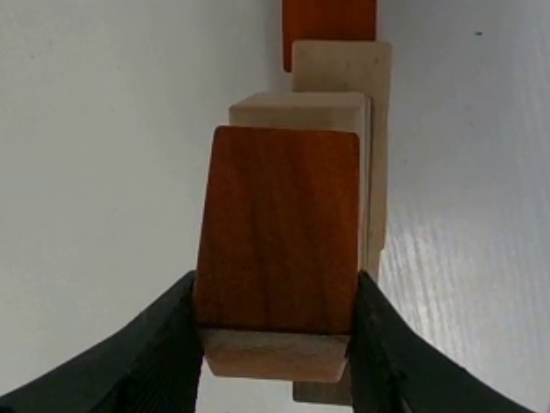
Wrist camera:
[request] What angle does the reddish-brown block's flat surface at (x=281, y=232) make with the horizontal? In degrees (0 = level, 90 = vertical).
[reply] 38 degrees
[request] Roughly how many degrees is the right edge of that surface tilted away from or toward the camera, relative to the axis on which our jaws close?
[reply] 2 degrees away
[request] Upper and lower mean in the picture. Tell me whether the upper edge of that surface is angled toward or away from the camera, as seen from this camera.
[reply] away
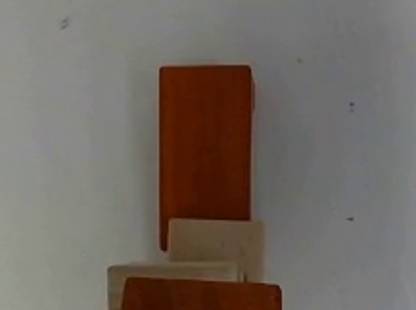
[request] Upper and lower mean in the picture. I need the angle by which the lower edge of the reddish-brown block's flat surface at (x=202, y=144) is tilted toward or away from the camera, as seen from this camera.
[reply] 7 degrees toward
